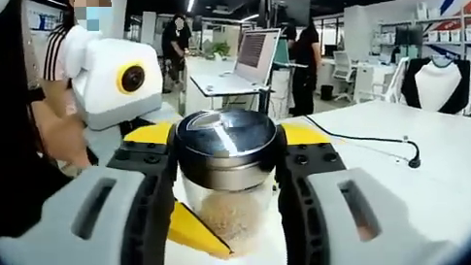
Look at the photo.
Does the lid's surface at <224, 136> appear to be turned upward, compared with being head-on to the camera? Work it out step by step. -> Normal (right, down, forward): [0.02, -0.80, -0.60]
Result: yes
